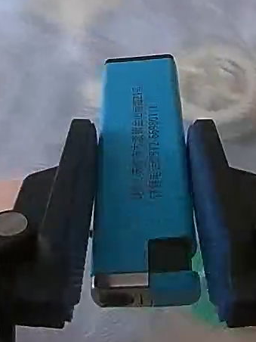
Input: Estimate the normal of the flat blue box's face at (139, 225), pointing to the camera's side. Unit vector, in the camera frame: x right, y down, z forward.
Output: x=-0.09, y=-0.59, z=-0.80
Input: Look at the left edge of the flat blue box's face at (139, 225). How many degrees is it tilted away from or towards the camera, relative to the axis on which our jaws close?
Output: 4 deg away.
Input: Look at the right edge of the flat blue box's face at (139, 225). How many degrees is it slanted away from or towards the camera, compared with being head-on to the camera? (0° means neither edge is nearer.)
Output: 4 deg towards.
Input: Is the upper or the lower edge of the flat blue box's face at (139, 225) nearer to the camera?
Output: Lower.
